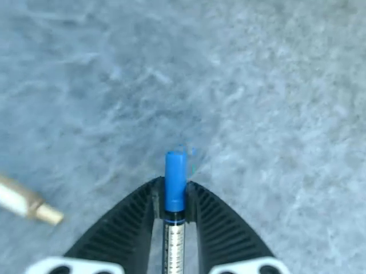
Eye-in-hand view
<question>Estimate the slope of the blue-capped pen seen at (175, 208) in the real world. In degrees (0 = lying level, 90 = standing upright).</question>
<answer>13°</answer>
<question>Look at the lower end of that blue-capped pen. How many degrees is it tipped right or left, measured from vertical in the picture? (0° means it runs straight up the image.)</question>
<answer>left by 2°</answer>
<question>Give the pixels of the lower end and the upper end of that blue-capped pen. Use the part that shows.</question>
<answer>(173, 273) and (176, 151)</answer>
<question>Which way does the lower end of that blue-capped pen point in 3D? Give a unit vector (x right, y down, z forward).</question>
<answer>(-0.03, 1.00, -0.04)</answer>
